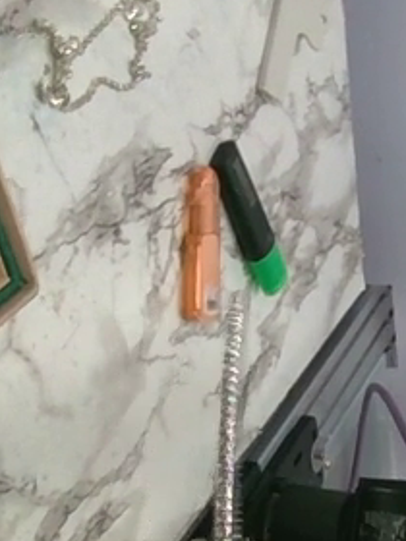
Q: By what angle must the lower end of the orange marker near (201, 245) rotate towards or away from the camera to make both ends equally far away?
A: turn it away from the camera by 7 degrees
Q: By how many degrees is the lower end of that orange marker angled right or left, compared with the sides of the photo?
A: left by 2 degrees
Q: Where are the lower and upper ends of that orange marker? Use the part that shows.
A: (199, 320) and (204, 166)
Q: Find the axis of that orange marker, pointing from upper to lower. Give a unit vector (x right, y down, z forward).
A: [-0.04, 0.99, -0.10]
